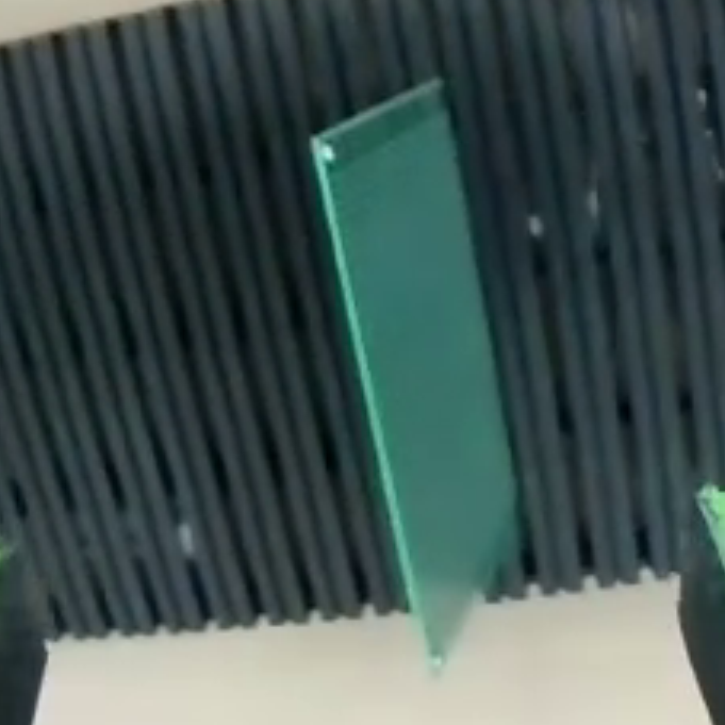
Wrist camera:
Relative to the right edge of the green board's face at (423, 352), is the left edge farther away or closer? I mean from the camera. Closer.
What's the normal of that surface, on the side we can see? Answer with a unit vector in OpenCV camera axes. x=0.91, y=-0.03, z=-0.41
